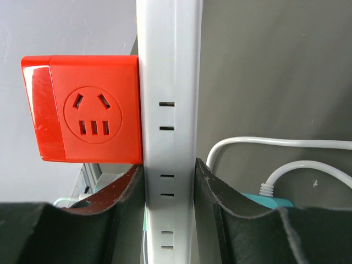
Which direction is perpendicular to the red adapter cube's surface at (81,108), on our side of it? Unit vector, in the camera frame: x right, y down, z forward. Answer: x=0.00, y=0.34, z=-0.94
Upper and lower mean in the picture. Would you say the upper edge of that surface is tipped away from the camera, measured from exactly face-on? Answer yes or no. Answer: no
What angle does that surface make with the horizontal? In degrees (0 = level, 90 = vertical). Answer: 60°
